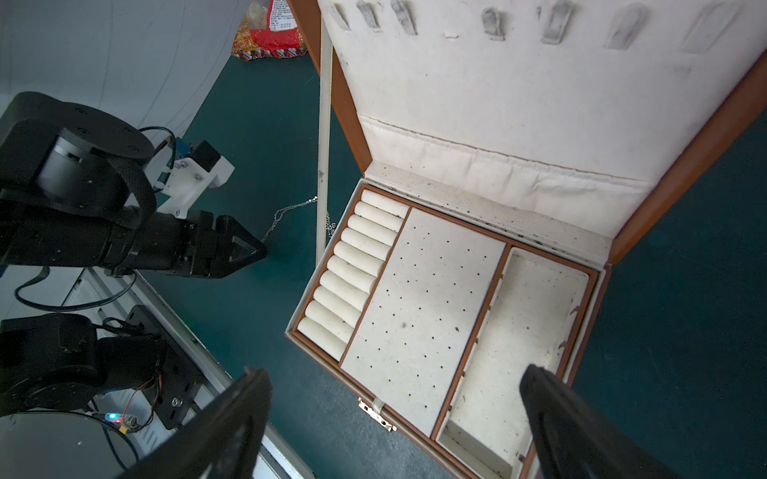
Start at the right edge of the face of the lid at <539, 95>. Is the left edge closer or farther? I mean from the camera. Farther
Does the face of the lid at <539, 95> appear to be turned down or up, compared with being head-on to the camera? Down
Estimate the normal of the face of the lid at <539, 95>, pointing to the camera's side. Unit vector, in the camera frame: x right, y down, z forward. [-0.51, 0.78, -0.36]
